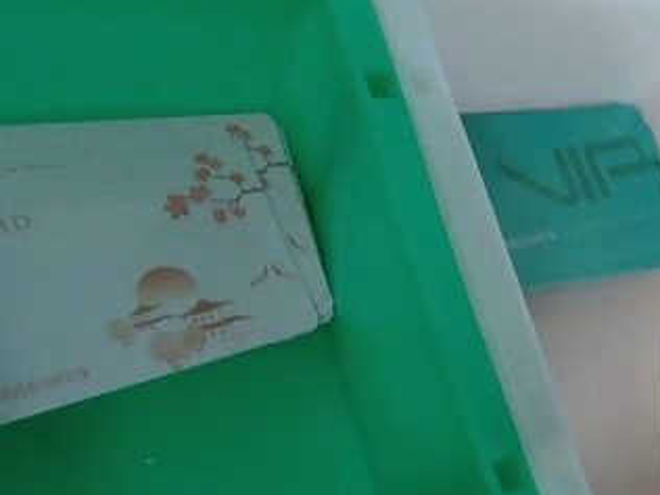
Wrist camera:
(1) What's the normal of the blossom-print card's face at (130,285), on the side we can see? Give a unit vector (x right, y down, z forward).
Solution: [0.18, -0.38, -0.91]
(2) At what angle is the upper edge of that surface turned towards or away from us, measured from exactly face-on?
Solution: 20 degrees away
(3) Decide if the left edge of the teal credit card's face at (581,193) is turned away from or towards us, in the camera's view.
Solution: towards
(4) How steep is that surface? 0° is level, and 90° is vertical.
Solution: 0 degrees
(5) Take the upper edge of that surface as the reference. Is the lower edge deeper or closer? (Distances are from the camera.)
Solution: closer
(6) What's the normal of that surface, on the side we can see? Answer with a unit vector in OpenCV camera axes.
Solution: [0.17, -0.39, -0.90]
